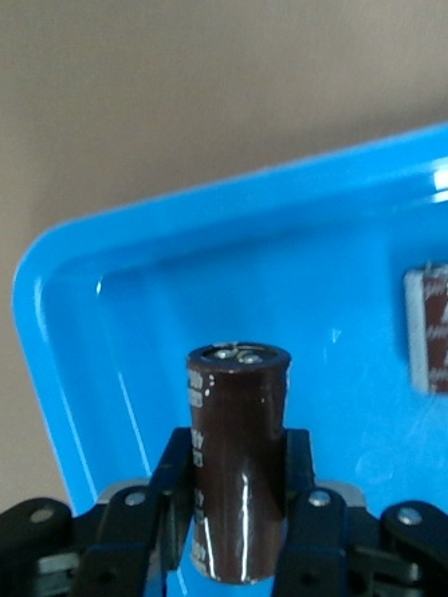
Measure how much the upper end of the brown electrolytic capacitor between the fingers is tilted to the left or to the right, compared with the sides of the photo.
1 deg to the right

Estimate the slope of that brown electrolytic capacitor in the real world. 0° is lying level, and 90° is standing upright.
5 deg

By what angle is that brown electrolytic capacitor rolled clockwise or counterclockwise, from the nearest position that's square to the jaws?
2 deg clockwise

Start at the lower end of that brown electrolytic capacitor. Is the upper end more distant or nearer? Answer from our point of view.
nearer

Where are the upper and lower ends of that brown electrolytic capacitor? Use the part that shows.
x=239, y=343 and x=236, y=584

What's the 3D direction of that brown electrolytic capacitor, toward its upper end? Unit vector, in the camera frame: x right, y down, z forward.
(0.01, -0.99, -0.12)

